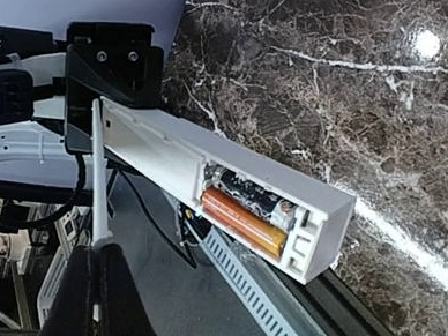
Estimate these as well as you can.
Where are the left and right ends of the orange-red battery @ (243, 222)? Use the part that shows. (202, 195) and (285, 248)
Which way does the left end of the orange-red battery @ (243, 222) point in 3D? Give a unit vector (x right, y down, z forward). x=-0.69, y=-0.39, z=0.62
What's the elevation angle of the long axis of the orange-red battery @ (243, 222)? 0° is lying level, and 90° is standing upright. 8°.
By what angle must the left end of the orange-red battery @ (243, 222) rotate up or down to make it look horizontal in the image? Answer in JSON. {"turn": "down", "degrees": 33}
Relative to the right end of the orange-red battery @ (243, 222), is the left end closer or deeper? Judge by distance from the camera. Deeper.
